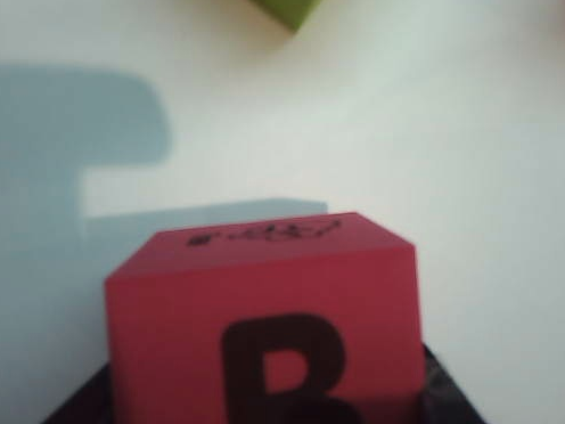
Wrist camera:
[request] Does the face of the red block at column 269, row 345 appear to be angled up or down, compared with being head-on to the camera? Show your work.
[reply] Normal (right, down, forward): (0.06, 0.13, -0.99)
Result: down
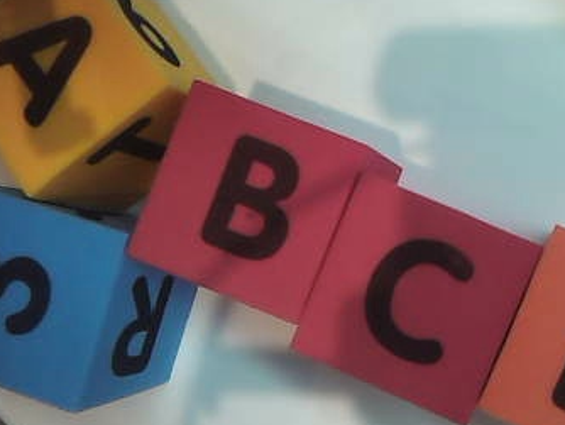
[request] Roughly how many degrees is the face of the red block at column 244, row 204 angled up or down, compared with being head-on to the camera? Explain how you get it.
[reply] Normal (right, down, forward): (-0.32, -0.06, -0.95)
Result: 4 deg up
